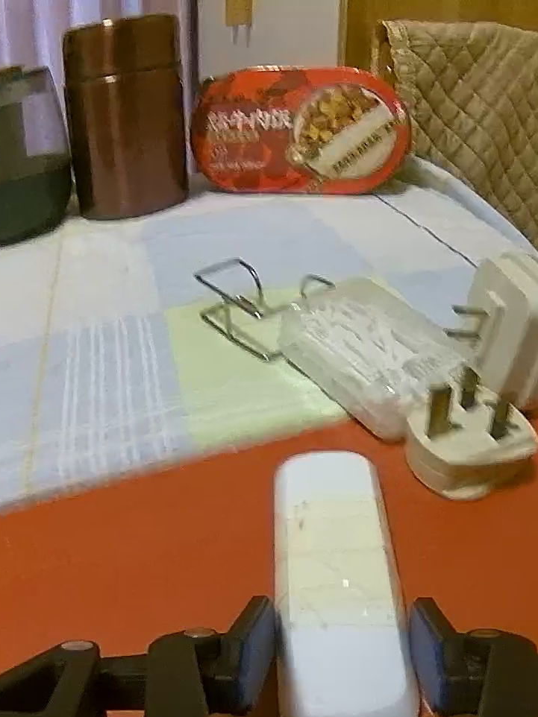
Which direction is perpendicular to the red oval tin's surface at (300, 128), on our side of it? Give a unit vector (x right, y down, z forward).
[-0.14, 0.30, -0.94]
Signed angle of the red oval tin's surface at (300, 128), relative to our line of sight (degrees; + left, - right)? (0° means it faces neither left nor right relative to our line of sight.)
6
